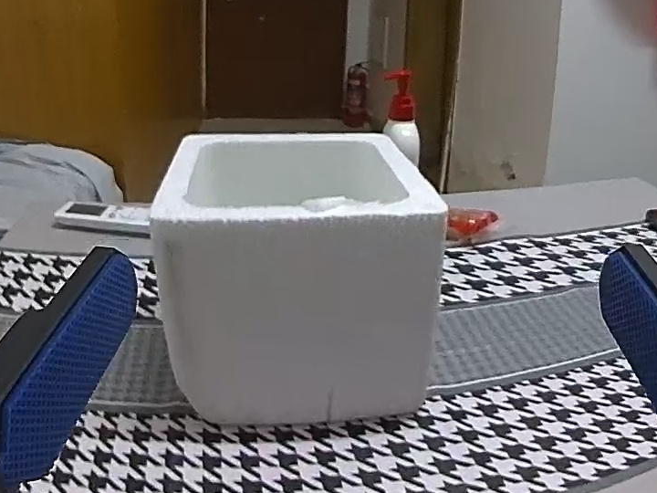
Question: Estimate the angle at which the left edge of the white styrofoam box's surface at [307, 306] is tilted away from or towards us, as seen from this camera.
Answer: towards by 7 degrees

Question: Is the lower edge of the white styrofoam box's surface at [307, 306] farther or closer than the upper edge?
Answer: farther

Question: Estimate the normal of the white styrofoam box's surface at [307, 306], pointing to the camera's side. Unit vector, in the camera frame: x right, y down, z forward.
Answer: x=0.13, y=0.44, z=-0.89

